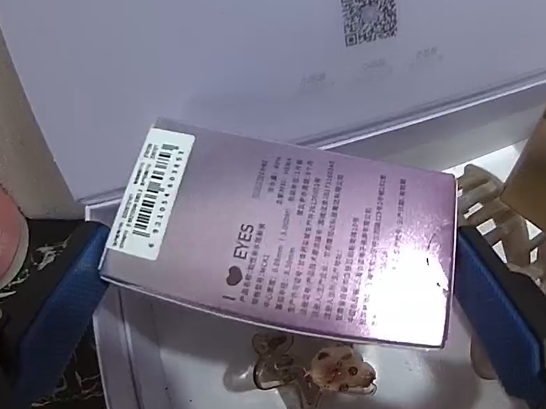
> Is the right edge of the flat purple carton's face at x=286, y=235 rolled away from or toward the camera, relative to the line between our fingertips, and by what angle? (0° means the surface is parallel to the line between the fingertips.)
0°
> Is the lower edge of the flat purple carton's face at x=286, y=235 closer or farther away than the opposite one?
Closer
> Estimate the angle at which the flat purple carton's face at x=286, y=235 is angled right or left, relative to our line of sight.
Right by 2°
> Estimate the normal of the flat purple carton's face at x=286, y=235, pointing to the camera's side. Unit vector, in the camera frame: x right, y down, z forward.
(0.01, -0.39, -0.92)
